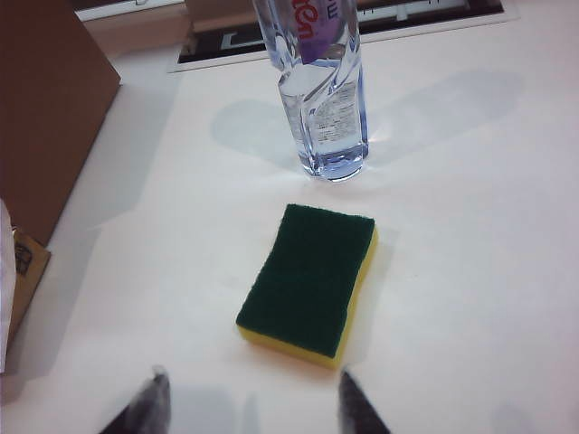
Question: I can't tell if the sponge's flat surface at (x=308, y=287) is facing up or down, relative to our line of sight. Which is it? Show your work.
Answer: Normal (right, down, forward): x=-0.21, y=-0.53, z=-0.82
Result: Up.

